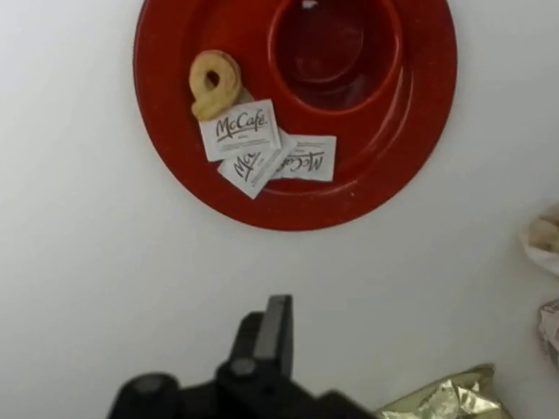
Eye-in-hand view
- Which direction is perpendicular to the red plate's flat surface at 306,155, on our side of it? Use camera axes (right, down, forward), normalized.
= [0.03, 0.42, -0.91]
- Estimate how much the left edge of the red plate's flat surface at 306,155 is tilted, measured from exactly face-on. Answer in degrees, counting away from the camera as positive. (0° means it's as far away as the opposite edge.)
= -4
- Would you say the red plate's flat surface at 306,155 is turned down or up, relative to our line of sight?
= down
